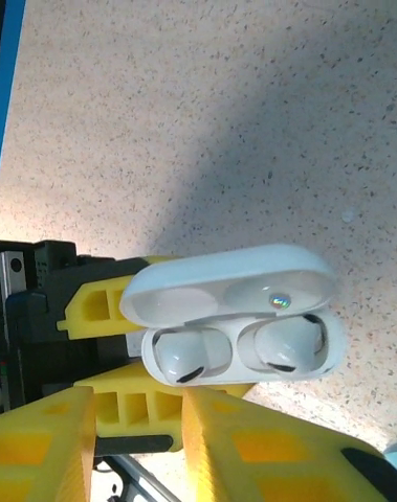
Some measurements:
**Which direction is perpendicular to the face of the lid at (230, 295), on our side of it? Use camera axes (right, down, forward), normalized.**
[-0.03, 0.72, -0.69]

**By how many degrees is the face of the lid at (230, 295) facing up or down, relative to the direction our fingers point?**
Down by 21°.

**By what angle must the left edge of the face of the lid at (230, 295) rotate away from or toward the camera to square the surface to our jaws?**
Turn it toward the camera by 8°.

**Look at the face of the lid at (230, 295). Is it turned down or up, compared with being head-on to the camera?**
Down.

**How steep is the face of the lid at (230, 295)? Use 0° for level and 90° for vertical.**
53°.

